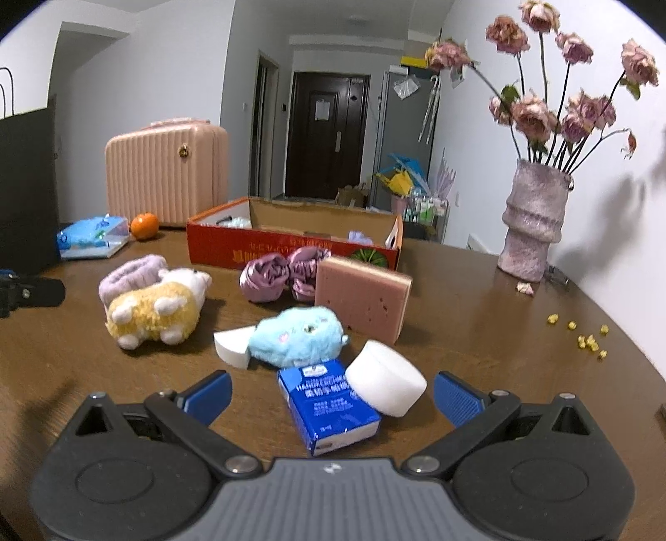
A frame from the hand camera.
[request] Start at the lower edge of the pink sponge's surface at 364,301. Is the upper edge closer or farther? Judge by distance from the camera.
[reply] Closer
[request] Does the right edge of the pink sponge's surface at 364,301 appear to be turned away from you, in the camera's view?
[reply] No
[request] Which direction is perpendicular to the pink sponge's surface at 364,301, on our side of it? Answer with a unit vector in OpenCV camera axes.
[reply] (-0.45, 0.30, -0.84)
